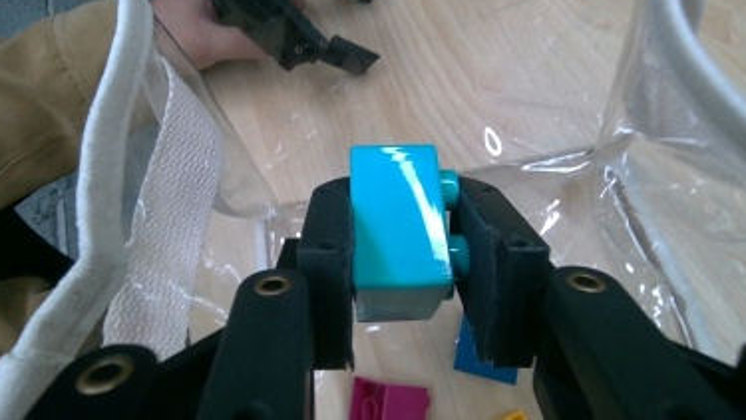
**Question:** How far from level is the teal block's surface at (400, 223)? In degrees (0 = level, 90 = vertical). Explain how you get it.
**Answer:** Normal (right, down, forward): (0.02, -0.47, -0.88)
Up: (-0.13, -0.32, -0.94)
Result: 13°

